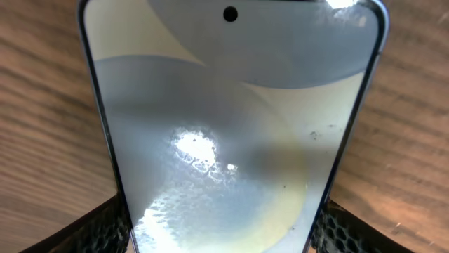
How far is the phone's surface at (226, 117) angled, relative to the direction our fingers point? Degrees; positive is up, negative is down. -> -3
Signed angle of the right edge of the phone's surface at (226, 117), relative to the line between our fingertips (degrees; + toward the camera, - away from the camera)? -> 1
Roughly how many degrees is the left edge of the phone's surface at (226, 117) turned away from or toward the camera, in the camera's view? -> Away from the camera by 1°.
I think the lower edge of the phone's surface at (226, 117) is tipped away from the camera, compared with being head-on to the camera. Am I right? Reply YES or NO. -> YES
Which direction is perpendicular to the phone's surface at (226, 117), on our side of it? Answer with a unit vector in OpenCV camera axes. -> x=-0.03, y=0.48, z=-0.88
